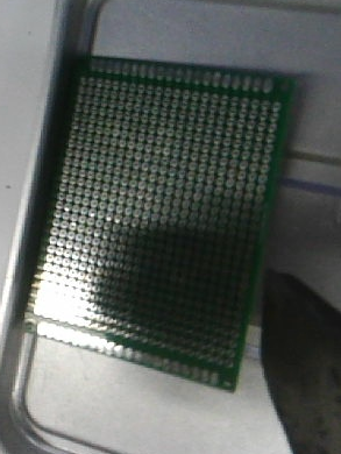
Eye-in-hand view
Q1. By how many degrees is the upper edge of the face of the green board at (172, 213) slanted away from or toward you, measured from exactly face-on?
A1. Toward by 3°.

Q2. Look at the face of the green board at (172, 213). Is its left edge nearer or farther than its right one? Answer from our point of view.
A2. Farther.

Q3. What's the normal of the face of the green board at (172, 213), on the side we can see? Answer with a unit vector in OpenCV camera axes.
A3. [-0.17, 0.07, -0.98]

